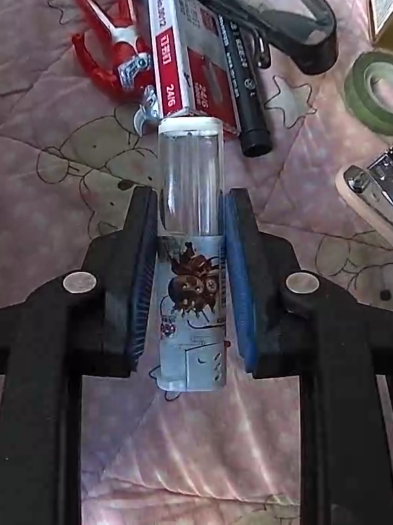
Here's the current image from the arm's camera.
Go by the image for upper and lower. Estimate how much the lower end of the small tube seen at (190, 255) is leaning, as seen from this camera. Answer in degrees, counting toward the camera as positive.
-4
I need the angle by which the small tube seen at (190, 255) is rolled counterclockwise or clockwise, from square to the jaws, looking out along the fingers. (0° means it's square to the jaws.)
Counterclockwise by 2 degrees.
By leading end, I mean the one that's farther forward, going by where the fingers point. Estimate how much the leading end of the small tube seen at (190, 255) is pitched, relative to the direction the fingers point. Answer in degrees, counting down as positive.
-56
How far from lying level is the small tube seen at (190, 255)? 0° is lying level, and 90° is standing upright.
14 degrees.
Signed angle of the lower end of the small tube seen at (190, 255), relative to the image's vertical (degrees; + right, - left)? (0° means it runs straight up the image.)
2
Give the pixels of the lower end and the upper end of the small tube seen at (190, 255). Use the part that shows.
(194, 391) and (185, 116)
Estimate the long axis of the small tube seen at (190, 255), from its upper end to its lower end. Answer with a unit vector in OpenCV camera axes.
(0.03, 1.00, 0.08)
